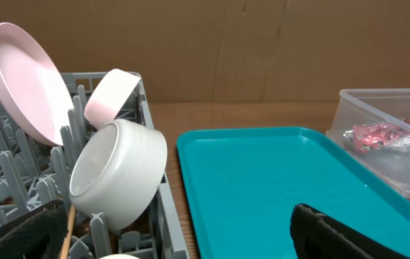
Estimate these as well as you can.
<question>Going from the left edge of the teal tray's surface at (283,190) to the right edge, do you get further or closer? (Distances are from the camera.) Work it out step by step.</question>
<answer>Normal (right, down, forward): [0.10, -0.87, -0.49]
Result: further</answer>
